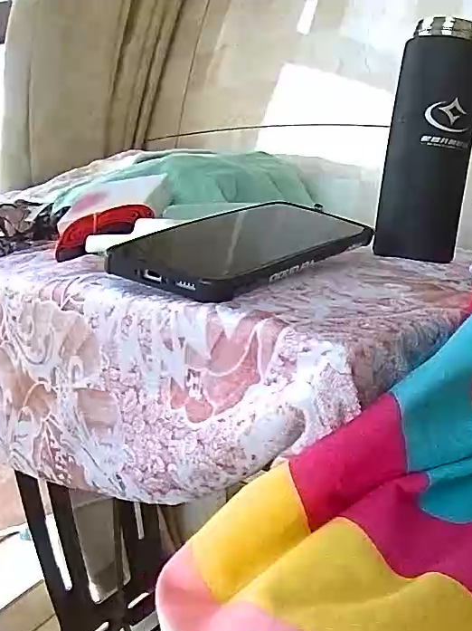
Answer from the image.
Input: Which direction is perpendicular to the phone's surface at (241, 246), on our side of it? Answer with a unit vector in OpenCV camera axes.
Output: (0.11, -0.90, -0.42)
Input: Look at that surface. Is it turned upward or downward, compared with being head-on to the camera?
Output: Up.
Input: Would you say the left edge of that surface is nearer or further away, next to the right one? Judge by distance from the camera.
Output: Nearer.
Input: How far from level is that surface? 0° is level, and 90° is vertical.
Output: 11 deg.
